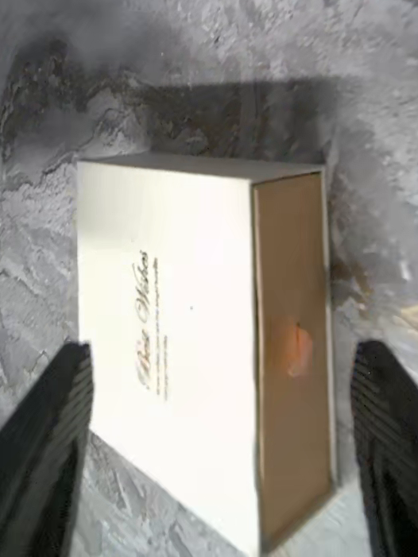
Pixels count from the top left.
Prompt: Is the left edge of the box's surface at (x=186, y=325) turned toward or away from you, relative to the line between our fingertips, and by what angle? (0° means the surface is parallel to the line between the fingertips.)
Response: Away from me by 46 deg.

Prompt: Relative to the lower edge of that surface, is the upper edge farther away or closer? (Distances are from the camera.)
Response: Closer.

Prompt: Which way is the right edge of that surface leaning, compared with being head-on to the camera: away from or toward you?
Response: Toward me.

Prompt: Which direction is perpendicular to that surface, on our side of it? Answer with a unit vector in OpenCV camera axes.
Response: [-0.74, 0.20, -0.64]

